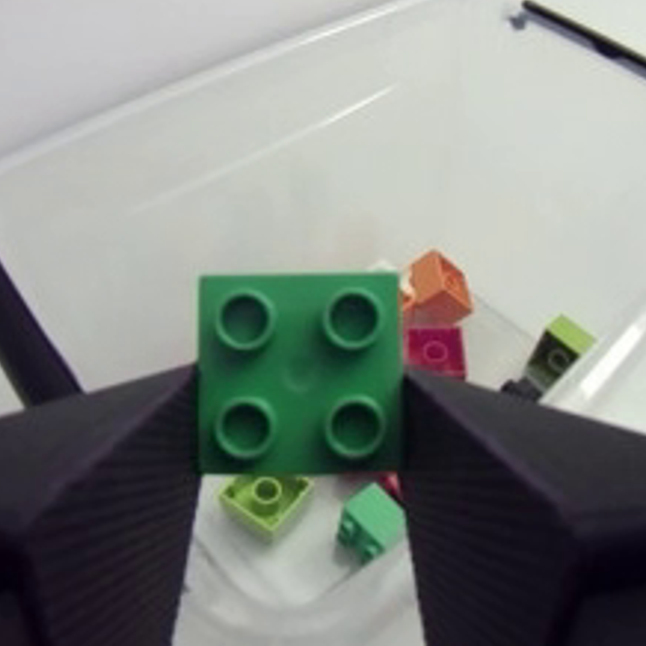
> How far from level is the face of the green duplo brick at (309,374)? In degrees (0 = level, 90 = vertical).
26 deg
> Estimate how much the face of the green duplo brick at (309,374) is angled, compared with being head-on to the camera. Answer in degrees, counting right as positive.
2
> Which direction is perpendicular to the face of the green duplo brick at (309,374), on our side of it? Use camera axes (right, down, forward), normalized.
x=0.05, y=-0.21, z=-0.98
